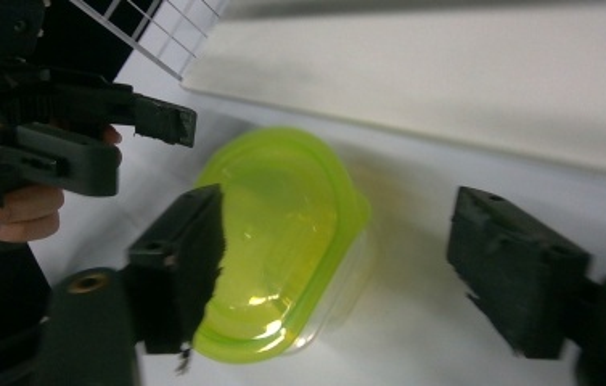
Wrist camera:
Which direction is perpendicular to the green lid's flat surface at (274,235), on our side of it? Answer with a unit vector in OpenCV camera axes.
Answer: x=-0.59, y=-0.37, z=-0.72
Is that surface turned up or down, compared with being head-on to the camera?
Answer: up
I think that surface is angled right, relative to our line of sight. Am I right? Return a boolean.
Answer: false
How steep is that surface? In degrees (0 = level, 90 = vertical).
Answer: 2°
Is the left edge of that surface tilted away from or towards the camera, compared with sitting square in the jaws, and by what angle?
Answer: away by 37°
